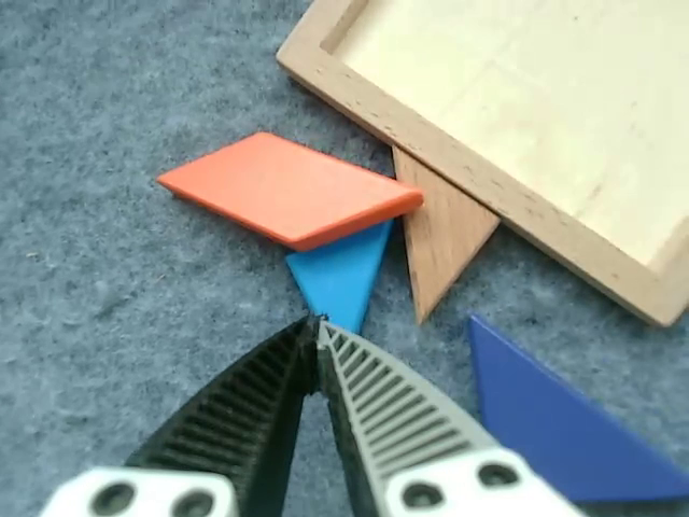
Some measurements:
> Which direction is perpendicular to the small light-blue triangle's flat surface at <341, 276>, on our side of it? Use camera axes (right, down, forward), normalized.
[-0.18, -0.07, -0.98]
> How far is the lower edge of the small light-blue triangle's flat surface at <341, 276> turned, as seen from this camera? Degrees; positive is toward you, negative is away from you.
2
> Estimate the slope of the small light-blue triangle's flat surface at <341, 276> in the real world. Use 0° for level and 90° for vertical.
2°.
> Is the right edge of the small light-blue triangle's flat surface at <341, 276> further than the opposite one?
No.
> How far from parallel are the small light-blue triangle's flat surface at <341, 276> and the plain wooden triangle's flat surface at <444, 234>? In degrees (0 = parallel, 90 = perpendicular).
1°.
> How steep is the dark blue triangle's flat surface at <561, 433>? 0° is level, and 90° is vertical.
5°.
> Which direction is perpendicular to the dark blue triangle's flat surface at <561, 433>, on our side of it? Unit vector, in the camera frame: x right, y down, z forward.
[-0.18, -0.12, -0.98]
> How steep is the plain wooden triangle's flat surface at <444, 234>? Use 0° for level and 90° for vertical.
1°.
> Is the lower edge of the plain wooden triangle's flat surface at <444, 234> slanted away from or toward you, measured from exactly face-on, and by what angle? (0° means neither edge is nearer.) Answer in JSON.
{"direction": "toward", "degrees": 7}
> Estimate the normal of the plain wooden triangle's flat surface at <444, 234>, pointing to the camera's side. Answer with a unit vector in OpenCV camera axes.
[-0.17, -0.07, -0.98]
